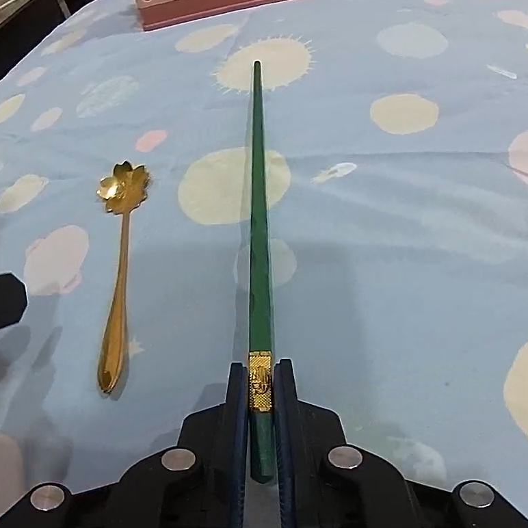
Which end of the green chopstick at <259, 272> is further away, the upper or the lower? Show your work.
Ends: upper <256, 61>; lower <263, 483>
Axis, lower to upper (right, down, forward): [-0.02, -0.78, 0.63]
Result: Upper.

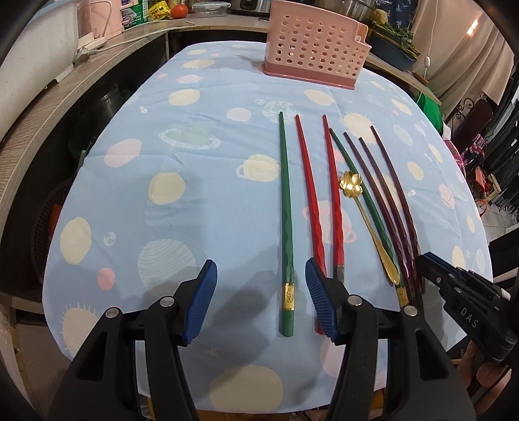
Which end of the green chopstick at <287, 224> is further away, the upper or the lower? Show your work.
Ends: upper <280, 112>; lower <287, 336>
Axis, lower to upper (right, down, forward): [0.03, -0.88, 0.47]
Result: Upper.

